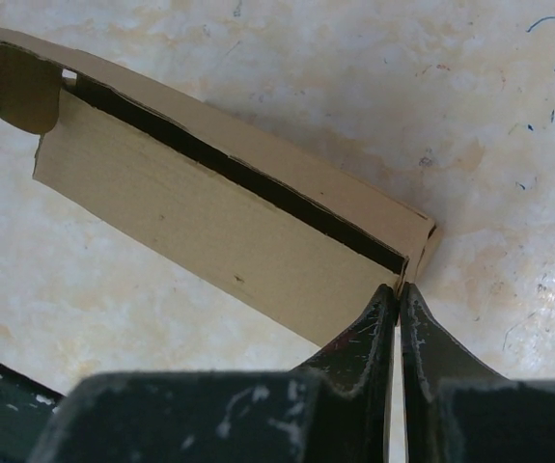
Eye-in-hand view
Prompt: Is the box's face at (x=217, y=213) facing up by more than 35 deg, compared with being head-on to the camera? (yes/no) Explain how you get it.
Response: Normal (right, down, forward): x=-0.49, y=0.23, z=-0.84
Result: no

